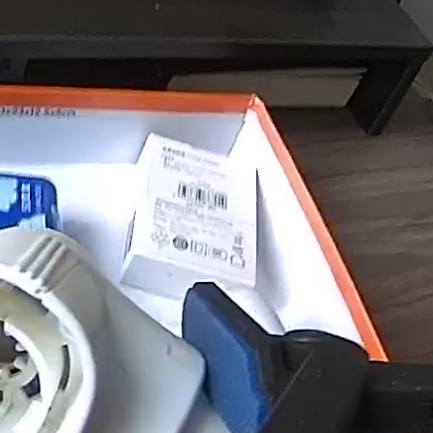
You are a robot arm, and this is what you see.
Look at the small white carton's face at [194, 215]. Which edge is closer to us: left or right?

Left

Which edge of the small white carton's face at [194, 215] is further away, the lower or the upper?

Upper

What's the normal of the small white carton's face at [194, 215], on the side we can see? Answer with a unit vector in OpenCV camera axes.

x=0.37, y=-0.61, z=-0.70

